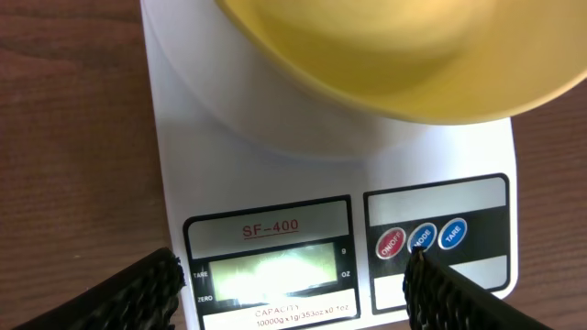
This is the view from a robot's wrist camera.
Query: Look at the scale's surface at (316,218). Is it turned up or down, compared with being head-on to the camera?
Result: down
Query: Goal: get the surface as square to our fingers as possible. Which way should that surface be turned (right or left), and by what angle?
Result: turn it left by 8 degrees
